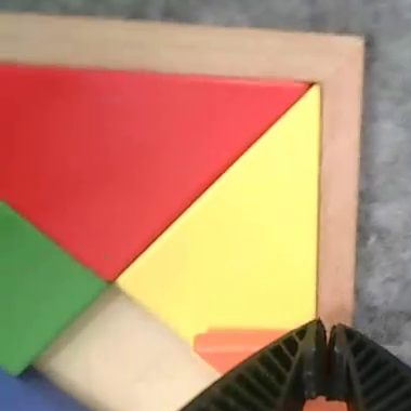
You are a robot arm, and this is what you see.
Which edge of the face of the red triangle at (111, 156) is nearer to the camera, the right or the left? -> right
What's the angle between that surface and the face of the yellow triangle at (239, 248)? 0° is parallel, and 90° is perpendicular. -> 1 degree
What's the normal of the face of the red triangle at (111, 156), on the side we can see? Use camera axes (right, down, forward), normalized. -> [-0.17, 0.16, -0.97]
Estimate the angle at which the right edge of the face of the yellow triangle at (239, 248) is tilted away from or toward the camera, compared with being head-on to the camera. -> toward by 7 degrees
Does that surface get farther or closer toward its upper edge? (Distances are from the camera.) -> closer
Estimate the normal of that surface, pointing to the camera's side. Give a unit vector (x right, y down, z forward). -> [-0.17, 0.19, -0.97]
